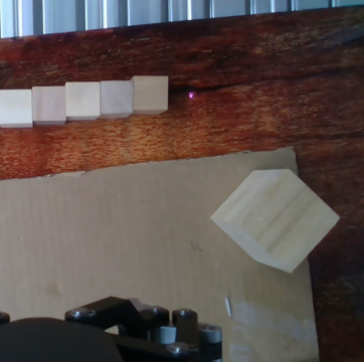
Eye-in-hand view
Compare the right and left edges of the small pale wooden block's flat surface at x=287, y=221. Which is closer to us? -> left
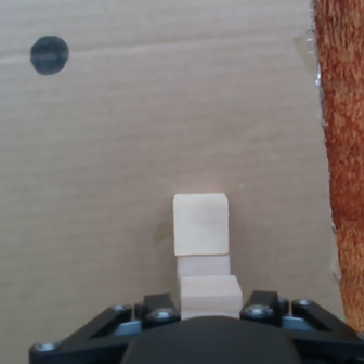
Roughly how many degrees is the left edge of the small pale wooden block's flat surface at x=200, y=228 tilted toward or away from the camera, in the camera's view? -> 4° toward
